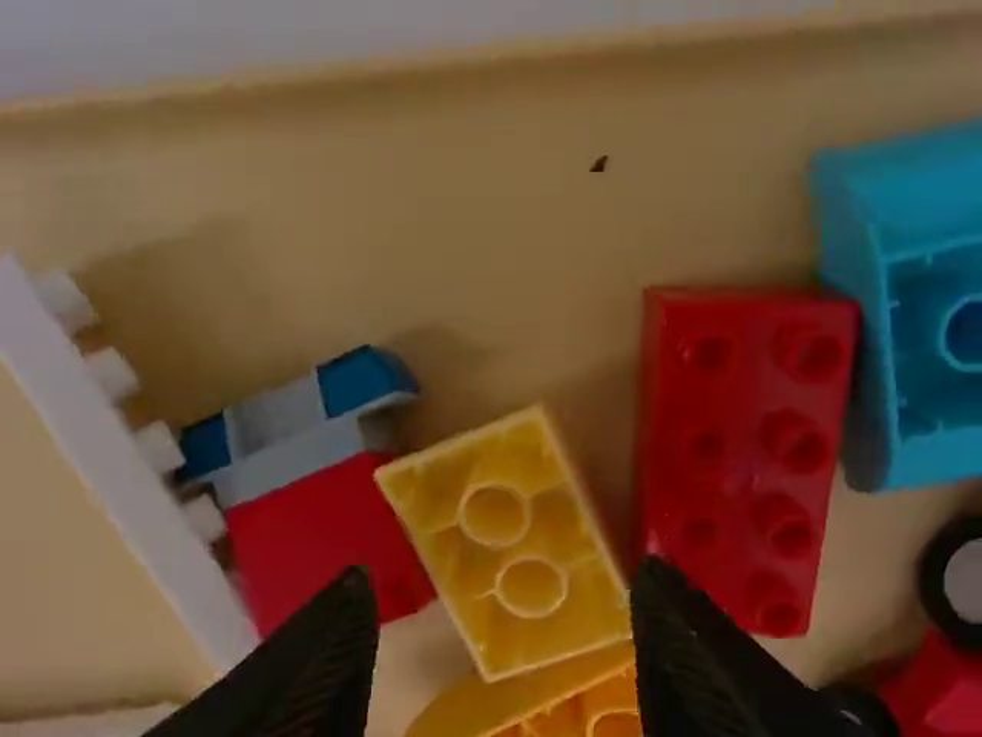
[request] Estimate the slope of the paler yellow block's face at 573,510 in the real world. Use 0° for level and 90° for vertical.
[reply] 5°.
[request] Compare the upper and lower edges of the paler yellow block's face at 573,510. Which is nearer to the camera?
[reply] Upper.
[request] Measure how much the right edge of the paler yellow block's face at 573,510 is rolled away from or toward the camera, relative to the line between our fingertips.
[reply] Toward by 2°.
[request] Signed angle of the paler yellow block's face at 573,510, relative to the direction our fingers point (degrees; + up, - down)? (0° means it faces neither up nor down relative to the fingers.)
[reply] 16
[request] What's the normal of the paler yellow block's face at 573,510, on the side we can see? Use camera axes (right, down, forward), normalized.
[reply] (-0.05, 0.16, -0.99)
